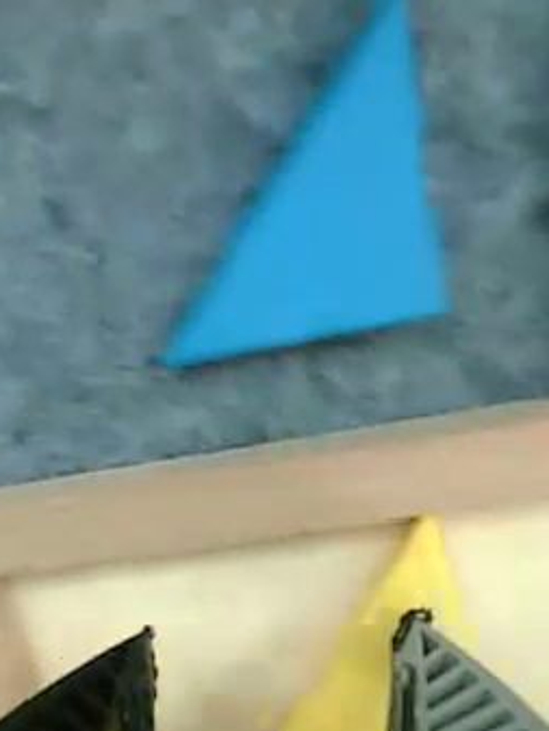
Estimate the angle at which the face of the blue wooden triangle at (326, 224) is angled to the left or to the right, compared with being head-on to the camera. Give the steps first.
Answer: Normal (right, down, forward): [0.02, 0.28, -0.96]
Result: 4 deg right
